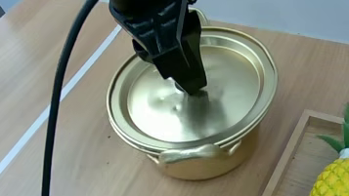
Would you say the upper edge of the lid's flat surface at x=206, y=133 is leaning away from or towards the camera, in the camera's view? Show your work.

Normal (right, down, forward): (-0.24, -0.72, -0.65)
Result: away

